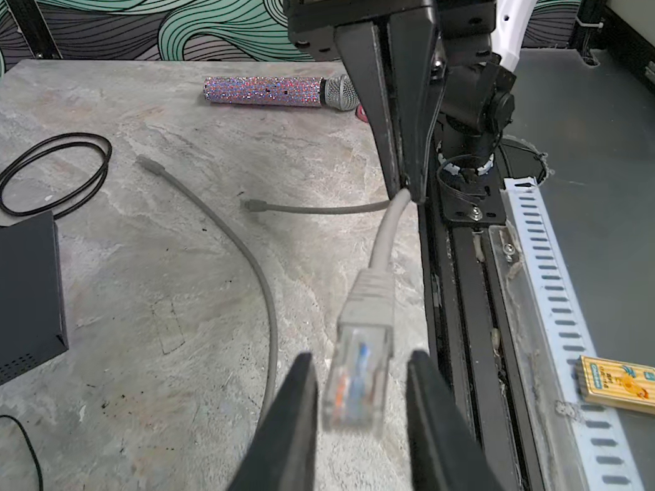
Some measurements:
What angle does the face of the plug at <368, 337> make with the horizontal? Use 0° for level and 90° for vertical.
24°
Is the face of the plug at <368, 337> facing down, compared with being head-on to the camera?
No
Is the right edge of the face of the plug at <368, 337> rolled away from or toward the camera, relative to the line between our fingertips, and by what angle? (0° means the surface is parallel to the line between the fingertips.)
Away from the camera by 3°
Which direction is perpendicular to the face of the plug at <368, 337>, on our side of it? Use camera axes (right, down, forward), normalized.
x=0.02, y=-0.87, z=-0.49
